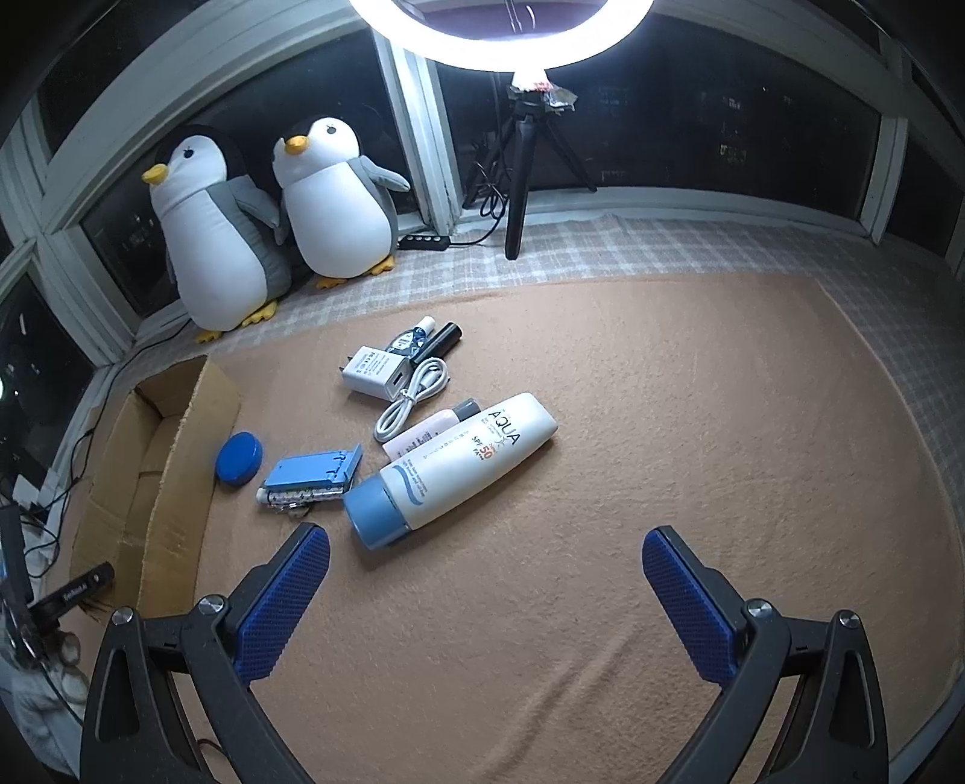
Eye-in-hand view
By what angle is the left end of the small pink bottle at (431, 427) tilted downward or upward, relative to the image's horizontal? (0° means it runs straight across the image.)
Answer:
28° down
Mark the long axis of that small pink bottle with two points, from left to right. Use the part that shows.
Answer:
(385, 452) and (477, 403)
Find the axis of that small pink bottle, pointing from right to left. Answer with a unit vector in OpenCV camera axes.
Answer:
(-0.85, 0.44, -0.29)
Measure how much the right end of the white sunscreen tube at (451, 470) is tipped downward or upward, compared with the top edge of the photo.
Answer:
31° up
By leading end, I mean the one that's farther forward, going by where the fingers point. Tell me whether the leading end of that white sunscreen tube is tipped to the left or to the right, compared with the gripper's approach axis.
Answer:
right
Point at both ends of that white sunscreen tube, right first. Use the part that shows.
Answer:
(549, 410) and (353, 528)
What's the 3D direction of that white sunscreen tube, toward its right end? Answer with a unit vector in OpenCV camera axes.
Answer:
(0.83, -0.47, 0.29)
